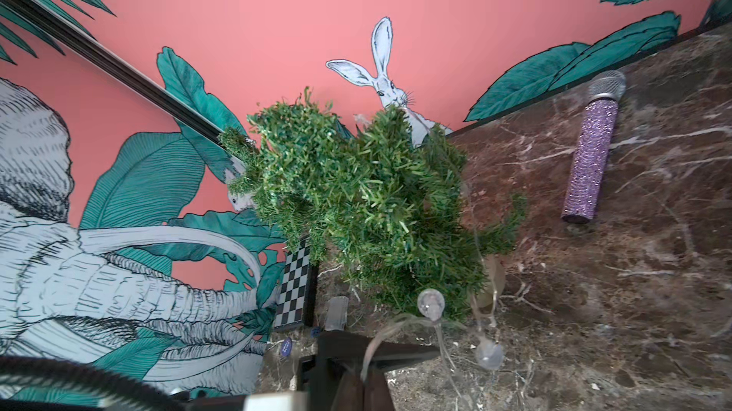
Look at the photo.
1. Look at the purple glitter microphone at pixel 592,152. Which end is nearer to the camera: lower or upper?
lower
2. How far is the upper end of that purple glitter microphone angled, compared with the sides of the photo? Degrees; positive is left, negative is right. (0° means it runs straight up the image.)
-14
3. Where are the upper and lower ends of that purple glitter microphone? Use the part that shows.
613,70 and 574,223
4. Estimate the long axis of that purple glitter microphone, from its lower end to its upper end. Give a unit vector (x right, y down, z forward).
[0.36, -0.90, 0.25]
